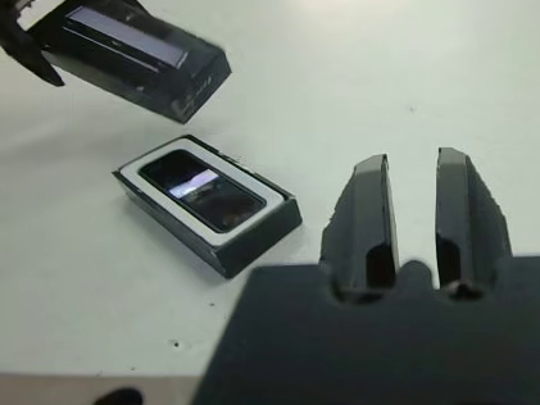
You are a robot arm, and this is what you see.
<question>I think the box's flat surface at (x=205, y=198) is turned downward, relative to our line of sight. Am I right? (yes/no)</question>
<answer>no</answer>
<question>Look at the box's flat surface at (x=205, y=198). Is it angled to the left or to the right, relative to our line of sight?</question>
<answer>to the left</answer>
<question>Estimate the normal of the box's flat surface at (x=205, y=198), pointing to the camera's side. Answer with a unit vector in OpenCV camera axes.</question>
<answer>[-0.24, -0.71, -0.66]</answer>
